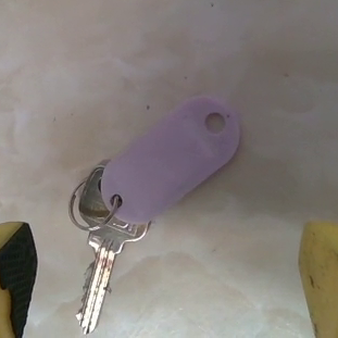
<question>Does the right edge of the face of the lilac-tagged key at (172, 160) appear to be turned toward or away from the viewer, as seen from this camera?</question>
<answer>Toward.</answer>
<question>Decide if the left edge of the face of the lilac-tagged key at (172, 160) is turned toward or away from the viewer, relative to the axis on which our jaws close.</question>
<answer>Away.</answer>
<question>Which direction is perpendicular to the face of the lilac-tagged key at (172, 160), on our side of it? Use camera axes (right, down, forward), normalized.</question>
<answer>x=-0.36, y=0.09, z=-0.93</answer>
